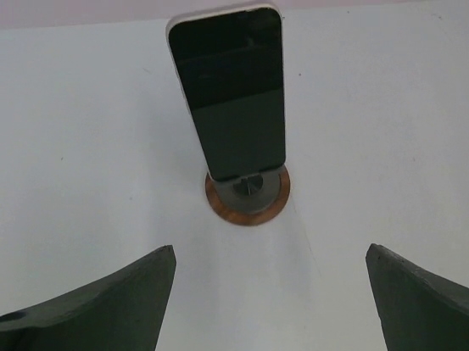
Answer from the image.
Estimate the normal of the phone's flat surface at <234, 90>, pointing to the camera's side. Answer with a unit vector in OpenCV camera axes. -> x=0.18, y=0.73, z=-0.66
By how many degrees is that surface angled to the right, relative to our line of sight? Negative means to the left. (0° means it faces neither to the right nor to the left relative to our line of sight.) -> 12
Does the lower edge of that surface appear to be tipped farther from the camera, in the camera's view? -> yes
